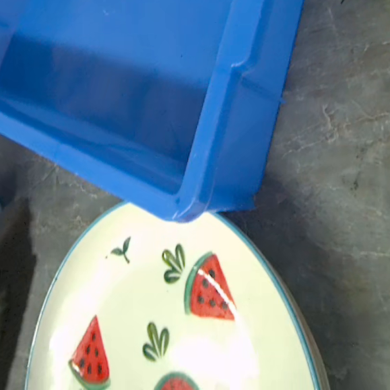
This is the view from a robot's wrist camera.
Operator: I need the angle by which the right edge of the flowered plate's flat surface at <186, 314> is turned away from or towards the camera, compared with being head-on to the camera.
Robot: 37° towards
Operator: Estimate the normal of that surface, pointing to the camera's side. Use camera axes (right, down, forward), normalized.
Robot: (-0.57, 0.04, -0.82)
